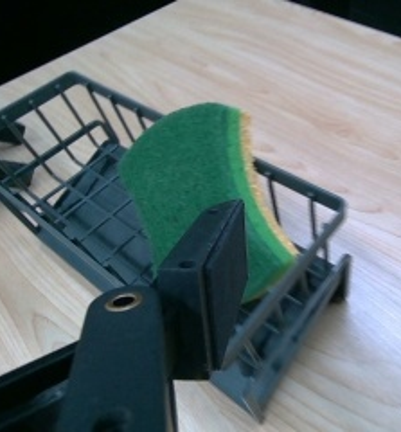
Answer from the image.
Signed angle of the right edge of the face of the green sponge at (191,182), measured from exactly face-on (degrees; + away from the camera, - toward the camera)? -41
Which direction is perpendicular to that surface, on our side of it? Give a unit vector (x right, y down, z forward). x=-0.64, y=-0.01, z=-0.77
